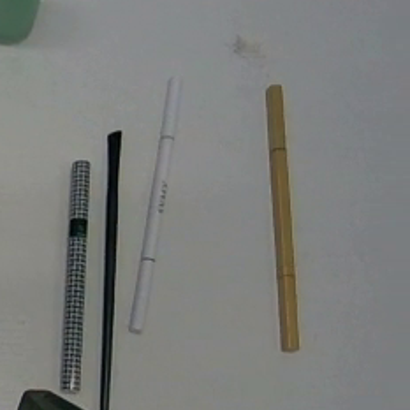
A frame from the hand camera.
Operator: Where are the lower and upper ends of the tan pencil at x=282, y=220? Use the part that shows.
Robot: x=291, y=351 and x=273, y=85
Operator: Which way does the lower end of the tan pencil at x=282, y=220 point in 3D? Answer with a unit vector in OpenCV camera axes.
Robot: (0.07, 0.92, -0.38)
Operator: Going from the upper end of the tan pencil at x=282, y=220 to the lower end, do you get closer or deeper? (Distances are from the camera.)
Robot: closer
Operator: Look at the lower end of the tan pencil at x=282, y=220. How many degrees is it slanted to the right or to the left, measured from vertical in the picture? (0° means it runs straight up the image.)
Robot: 4° to the right
